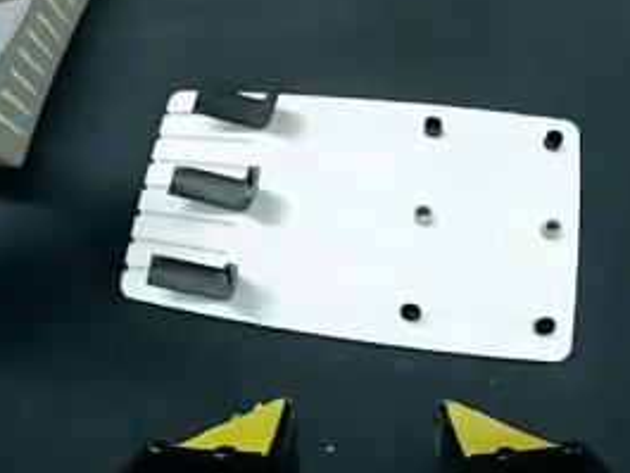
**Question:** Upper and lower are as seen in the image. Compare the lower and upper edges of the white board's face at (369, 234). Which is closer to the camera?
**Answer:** lower

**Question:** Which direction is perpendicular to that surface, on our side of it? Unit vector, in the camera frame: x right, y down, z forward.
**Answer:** [-0.21, -0.24, -0.95]

